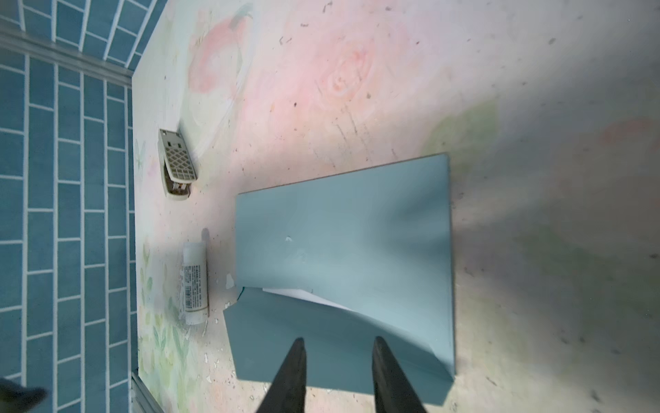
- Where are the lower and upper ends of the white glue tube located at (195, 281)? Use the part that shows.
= (197, 324) and (193, 241)
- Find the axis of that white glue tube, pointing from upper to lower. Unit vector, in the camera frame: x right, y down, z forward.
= [0.07, 0.99, -0.08]
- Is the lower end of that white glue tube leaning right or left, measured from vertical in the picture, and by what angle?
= Right by 3 degrees.
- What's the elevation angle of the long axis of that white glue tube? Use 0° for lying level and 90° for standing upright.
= 1 degree.
